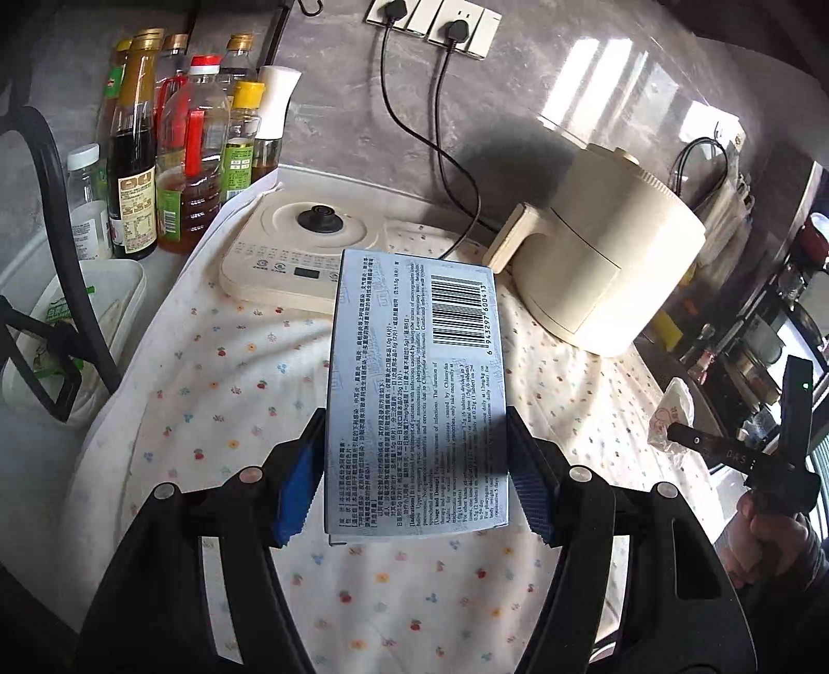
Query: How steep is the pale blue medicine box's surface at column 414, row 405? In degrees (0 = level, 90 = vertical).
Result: 28 degrees
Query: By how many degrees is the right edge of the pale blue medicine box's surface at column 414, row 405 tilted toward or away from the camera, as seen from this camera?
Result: away from the camera by 12 degrees
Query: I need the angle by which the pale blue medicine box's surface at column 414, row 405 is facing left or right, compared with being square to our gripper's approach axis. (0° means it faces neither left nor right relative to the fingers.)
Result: right by 14 degrees
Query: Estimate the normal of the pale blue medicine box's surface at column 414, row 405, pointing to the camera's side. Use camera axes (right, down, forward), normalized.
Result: (0.21, -0.30, -0.93)
